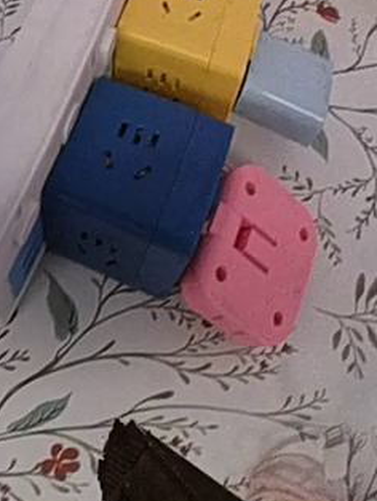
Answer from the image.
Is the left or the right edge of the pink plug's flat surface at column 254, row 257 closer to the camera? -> left
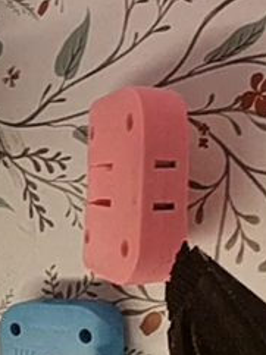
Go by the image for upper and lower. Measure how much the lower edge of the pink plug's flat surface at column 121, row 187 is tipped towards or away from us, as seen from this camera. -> towards by 4°
